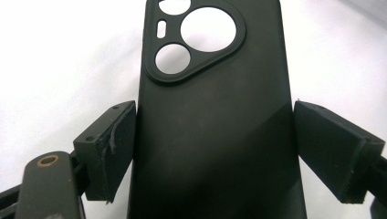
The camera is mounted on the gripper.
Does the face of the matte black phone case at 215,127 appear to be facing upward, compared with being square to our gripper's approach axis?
yes
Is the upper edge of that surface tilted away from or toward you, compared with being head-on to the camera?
away from me
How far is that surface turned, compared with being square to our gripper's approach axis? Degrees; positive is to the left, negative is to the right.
4
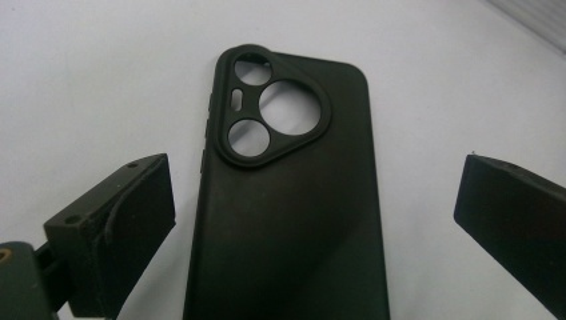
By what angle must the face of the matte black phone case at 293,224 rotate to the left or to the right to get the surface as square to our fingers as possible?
turn it to the left by 13 degrees
